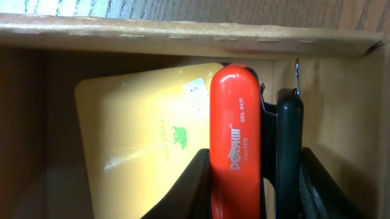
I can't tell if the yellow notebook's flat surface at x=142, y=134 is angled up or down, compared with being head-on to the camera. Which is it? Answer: down
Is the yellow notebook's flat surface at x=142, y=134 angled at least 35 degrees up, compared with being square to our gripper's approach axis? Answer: no
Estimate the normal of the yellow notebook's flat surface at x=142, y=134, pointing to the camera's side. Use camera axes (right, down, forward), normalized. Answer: [-0.07, 0.15, -0.99]
